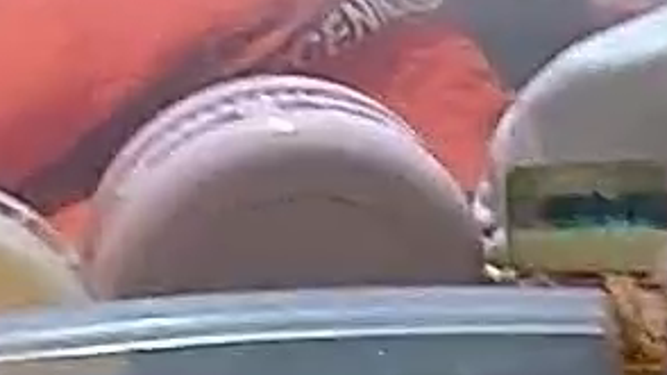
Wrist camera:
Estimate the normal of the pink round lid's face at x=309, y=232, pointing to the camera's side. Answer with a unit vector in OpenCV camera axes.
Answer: [0.16, 0.17, -0.97]
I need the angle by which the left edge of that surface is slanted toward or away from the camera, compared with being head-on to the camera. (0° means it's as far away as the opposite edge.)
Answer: 9 degrees toward the camera
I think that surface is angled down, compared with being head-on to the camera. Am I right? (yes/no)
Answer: yes
